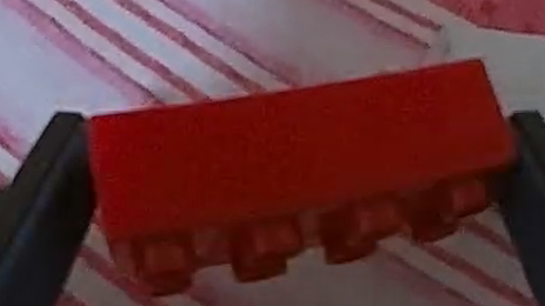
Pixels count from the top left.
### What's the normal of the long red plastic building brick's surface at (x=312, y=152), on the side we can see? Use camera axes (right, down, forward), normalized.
(0.08, -0.41, -0.91)

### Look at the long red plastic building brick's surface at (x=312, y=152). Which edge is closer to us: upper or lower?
The lower edge.

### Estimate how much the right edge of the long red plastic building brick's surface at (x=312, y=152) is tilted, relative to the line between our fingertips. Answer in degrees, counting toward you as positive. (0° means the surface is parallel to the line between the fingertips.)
-5

